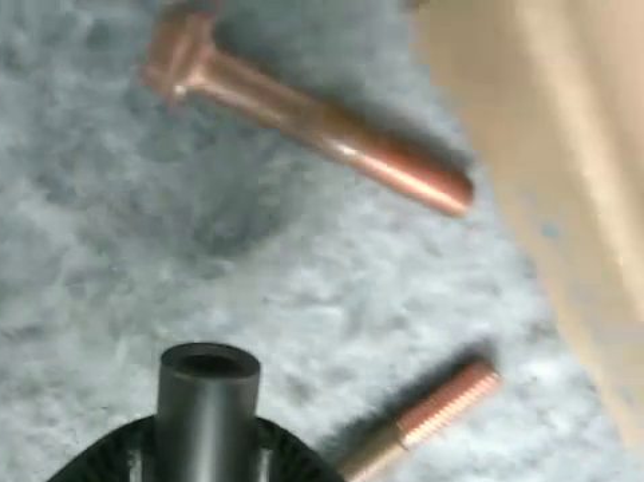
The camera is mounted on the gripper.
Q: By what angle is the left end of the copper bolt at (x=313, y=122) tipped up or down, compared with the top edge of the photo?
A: 27 degrees up
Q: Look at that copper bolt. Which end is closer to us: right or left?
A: left
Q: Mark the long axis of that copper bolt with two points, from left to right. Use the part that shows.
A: (x=152, y=40) and (x=472, y=202)
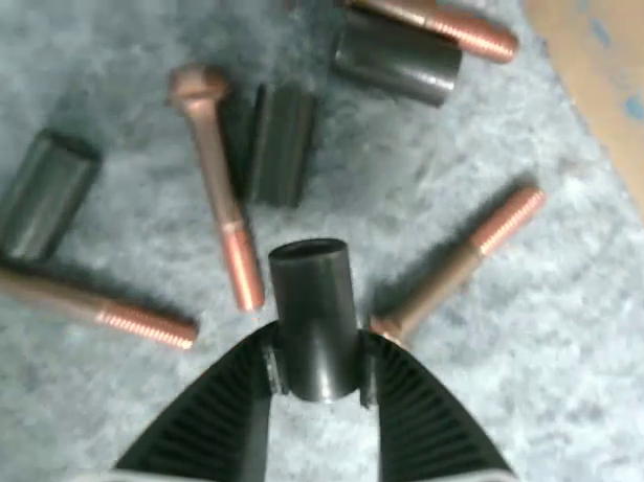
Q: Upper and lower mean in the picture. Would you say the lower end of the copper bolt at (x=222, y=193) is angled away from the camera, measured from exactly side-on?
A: yep
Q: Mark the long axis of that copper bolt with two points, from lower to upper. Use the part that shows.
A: (x=252, y=309) and (x=189, y=64)
